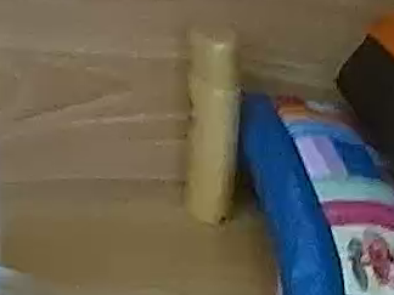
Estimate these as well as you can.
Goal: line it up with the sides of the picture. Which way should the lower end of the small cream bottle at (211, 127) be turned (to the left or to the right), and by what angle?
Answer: 0°
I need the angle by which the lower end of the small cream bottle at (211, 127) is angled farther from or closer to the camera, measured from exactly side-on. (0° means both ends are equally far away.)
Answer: farther by 22°
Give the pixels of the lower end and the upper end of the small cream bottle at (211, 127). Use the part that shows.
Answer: (208, 224) and (210, 30)
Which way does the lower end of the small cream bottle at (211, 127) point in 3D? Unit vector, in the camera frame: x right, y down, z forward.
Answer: (-0.04, 0.92, 0.40)
